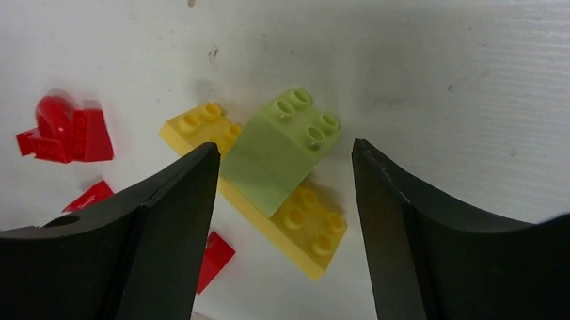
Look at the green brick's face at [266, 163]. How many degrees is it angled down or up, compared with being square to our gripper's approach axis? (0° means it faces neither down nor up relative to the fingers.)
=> up by 36°
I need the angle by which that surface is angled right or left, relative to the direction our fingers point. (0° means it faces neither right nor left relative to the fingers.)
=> left by 22°
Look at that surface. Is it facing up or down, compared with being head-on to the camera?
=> down
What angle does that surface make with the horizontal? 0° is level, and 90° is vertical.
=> 7°
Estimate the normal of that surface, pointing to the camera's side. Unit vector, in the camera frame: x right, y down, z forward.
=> [-0.34, 0.38, -0.86]
